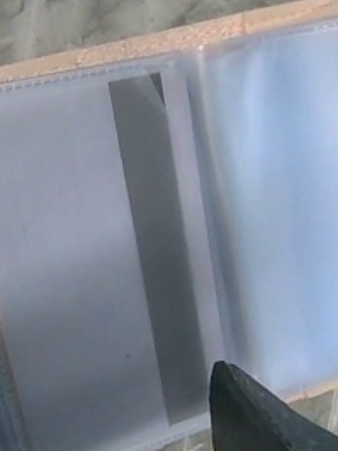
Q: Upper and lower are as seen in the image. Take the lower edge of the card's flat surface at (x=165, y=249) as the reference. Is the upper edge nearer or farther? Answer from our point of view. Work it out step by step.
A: Normal (right, down, forward): [0.43, 0.11, -0.89]
Result: nearer
